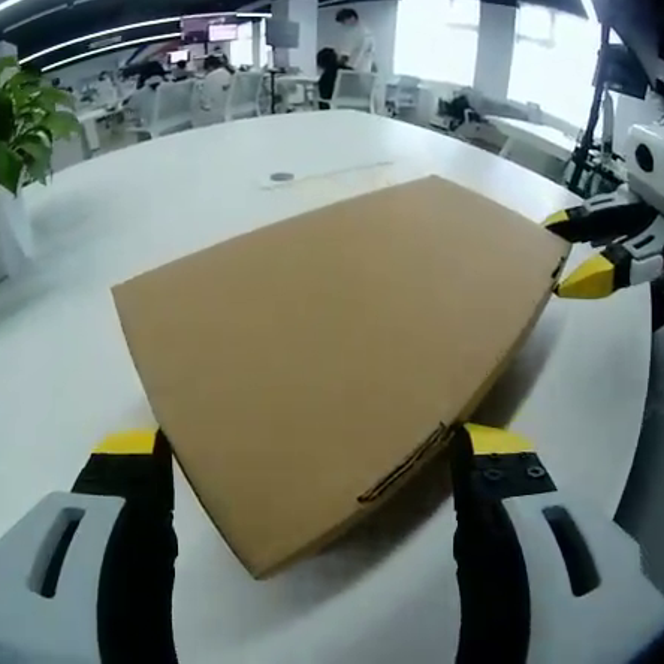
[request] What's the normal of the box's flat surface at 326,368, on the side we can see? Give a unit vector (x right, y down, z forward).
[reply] [0.06, -0.68, -0.73]
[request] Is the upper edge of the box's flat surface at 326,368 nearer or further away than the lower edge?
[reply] Further away
